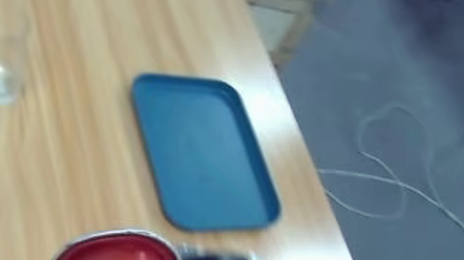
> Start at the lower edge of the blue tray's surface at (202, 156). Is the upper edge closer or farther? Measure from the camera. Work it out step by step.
Normal (right, down, forward): (0.46, -0.65, -0.60)
Result: Farther
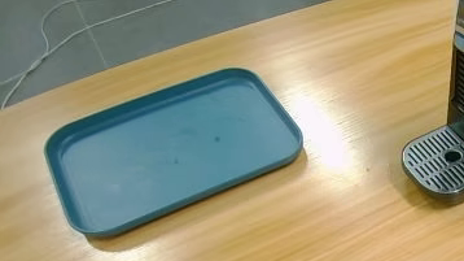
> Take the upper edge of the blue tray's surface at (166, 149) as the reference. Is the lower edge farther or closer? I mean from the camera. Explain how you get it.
Normal (right, down, forward): (-0.27, -0.74, -0.61)
Result: Closer
